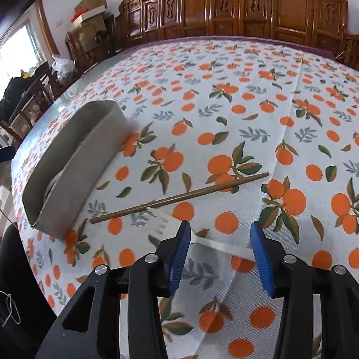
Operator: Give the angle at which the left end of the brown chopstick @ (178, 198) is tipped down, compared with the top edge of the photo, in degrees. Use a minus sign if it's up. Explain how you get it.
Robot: Ends: left (89, 221); right (269, 173)
Result: 15
